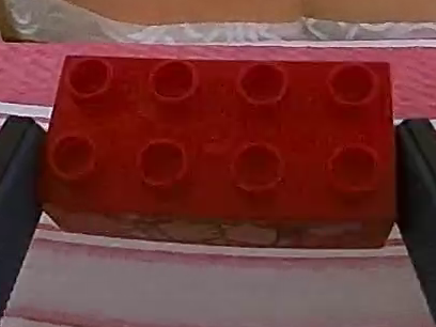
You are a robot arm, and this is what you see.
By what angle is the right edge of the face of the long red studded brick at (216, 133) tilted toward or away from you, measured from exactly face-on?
2° toward me
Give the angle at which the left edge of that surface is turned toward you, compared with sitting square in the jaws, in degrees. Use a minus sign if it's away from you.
-2
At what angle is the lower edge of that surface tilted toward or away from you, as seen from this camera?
23° toward me
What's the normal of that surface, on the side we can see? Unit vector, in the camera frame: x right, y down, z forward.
x=-0.02, y=-0.35, z=-0.94
